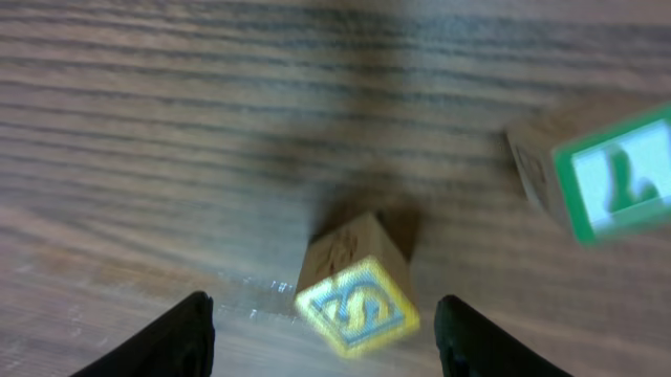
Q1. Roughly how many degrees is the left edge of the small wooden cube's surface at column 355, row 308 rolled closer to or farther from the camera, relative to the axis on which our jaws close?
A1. 4 degrees farther

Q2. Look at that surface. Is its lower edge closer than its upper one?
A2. no

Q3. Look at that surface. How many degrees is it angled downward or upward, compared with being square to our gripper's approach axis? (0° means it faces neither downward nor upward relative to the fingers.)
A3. 6 degrees up

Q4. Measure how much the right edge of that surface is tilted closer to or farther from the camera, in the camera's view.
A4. 2 degrees closer

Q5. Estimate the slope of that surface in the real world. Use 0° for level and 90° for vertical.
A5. 3 degrees

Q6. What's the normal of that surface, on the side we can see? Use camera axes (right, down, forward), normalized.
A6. [-0.08, 0.33, -0.94]

